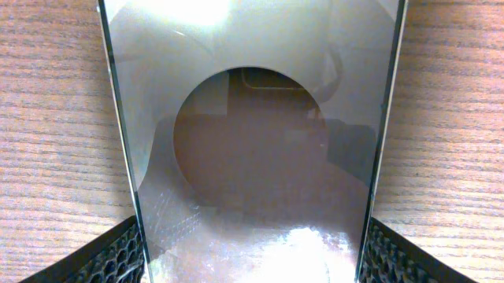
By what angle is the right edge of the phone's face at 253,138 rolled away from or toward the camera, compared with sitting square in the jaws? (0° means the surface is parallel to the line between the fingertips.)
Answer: Away by 1 degree
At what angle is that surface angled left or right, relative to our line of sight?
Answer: Right by 1 degree
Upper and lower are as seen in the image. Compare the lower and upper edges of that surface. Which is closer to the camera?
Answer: Upper
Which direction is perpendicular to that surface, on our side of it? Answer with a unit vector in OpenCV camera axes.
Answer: x=0.00, y=0.32, z=-0.95
